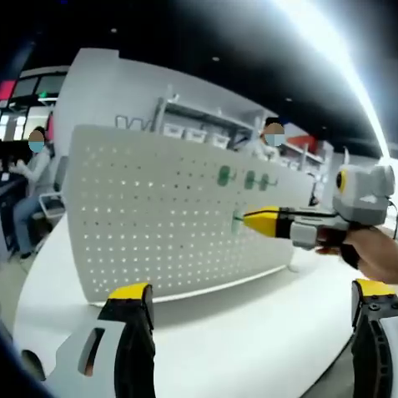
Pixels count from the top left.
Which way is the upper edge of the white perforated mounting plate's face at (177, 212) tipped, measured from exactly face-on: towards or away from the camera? towards the camera
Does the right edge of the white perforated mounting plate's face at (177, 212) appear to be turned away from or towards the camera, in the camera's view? away from the camera
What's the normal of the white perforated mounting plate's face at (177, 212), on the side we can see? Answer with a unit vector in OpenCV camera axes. (0.41, 0.25, -0.88)
